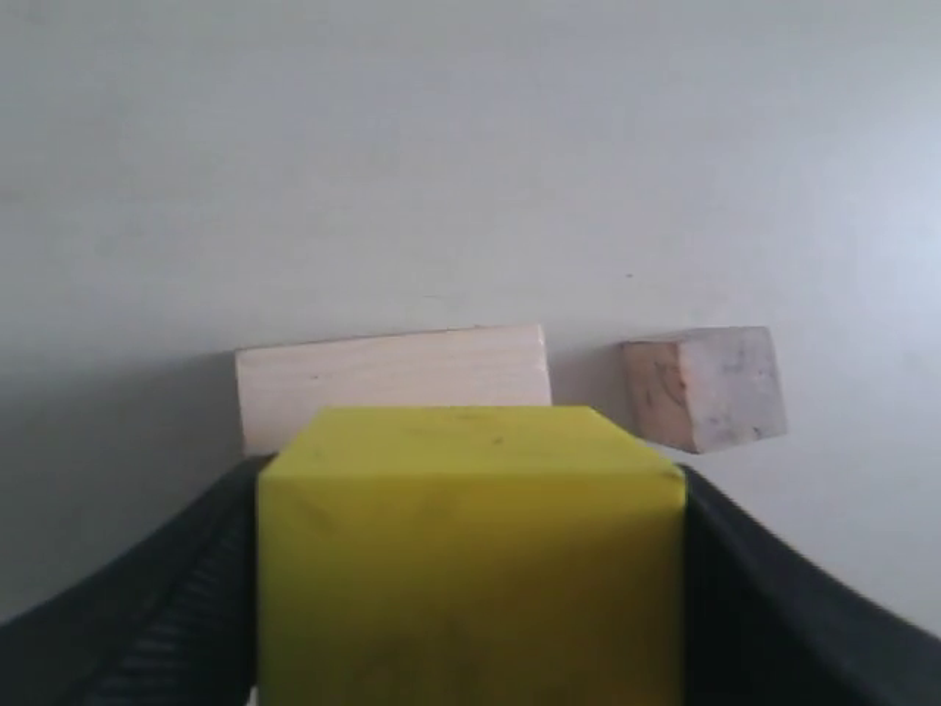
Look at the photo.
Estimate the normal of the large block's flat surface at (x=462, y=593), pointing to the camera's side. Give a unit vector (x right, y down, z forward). (0.08, 0.00, -1.00)
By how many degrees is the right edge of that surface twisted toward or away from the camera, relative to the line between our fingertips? away from the camera by 4 degrees
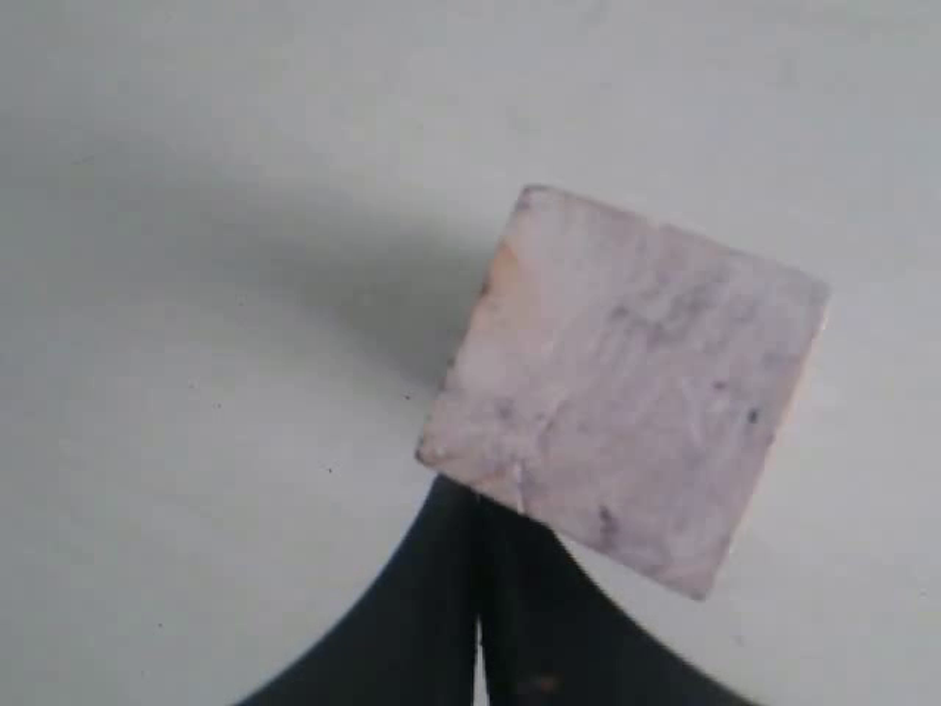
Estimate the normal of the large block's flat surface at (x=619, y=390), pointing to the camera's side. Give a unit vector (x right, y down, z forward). (-0.24, -0.12, -0.96)
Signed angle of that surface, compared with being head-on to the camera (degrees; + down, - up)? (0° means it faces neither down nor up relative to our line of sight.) -4
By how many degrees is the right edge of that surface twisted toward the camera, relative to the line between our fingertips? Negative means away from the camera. 16
